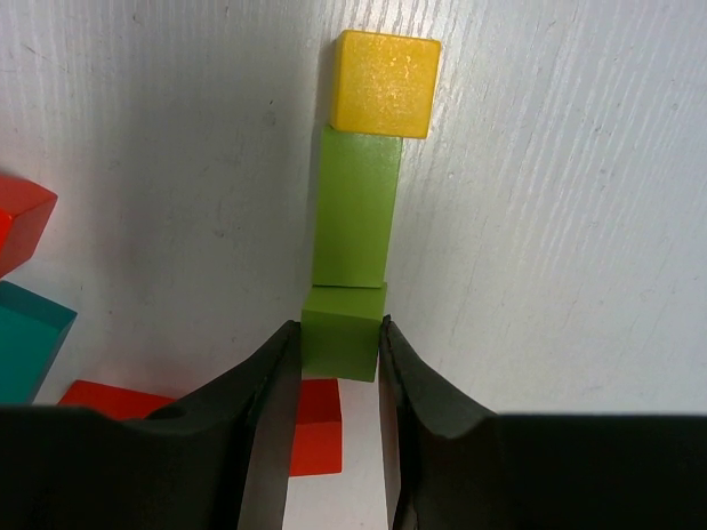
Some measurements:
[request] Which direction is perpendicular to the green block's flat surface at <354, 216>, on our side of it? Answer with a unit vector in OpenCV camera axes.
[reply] (0.09, 0.40, -0.91)
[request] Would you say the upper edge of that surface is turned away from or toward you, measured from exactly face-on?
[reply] Toward.
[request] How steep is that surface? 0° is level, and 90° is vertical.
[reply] 1 degree.
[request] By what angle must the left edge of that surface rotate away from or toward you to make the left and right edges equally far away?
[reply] Turn it away from me by 5 degrees.
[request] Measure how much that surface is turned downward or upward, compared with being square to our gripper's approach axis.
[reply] Up by 25 degrees.
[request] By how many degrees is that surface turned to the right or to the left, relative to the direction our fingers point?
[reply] Right by 7 degrees.
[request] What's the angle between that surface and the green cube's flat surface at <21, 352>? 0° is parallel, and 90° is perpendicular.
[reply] 3 degrees.
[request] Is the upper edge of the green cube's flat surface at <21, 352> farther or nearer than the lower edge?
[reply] Nearer.
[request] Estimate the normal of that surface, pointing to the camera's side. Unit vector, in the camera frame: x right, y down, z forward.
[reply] (0.13, 0.36, -0.92)
